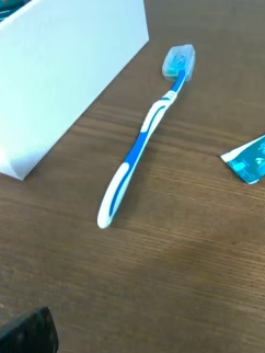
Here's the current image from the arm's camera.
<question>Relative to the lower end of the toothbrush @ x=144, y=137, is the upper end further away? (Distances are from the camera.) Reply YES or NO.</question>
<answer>YES</answer>
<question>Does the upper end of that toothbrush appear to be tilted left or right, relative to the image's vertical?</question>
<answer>right</answer>
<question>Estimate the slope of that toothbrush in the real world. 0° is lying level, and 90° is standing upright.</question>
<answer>1°</answer>
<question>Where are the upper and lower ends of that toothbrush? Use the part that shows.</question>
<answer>x=192, y=46 and x=97, y=226</answer>
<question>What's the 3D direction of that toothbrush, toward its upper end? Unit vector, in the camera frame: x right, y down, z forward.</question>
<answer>(0.37, -0.75, 0.55)</answer>
